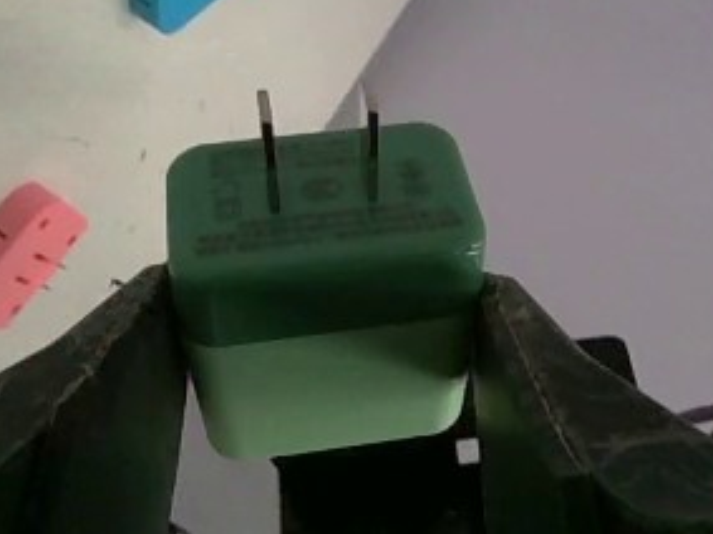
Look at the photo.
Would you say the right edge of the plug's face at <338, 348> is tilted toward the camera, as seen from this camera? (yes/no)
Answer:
No.
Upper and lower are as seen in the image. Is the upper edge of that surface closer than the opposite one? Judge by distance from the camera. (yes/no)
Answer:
Yes.
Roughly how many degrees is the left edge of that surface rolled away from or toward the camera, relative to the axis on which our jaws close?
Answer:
11 degrees toward.
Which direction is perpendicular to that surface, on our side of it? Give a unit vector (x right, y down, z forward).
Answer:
(0.17, 0.72, -0.67)
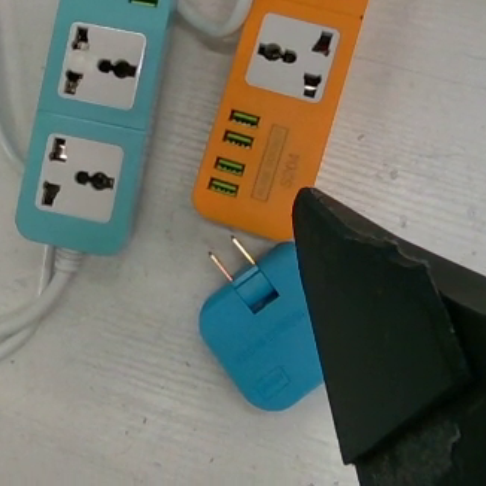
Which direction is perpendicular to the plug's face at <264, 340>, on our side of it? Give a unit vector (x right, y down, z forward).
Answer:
(-0.03, 0.03, -1.00)
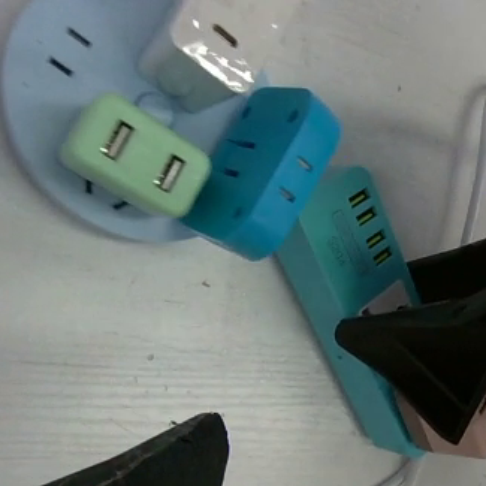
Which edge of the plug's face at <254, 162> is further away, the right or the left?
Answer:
Left.
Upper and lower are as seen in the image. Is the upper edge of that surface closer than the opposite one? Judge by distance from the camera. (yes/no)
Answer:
No.
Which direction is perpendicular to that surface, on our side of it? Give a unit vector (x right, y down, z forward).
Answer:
(-0.72, -0.49, -0.49)
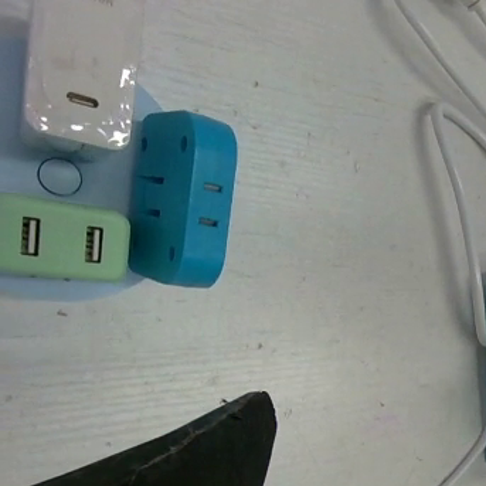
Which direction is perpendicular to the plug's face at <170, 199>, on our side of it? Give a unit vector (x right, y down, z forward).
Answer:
(-0.86, -0.13, -0.49)
